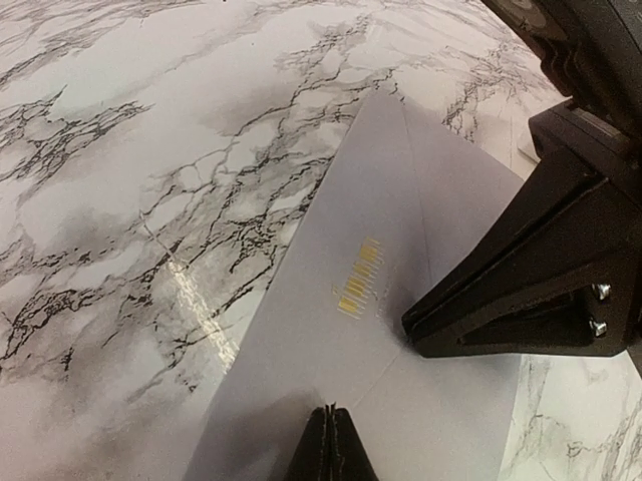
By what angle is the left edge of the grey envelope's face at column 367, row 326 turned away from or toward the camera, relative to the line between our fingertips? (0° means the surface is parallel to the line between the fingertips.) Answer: 16° toward
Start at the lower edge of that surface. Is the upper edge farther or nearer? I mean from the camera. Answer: farther
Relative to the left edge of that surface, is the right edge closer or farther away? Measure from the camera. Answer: farther away
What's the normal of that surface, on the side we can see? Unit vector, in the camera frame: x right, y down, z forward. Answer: x=0.24, y=-0.45, z=-0.86
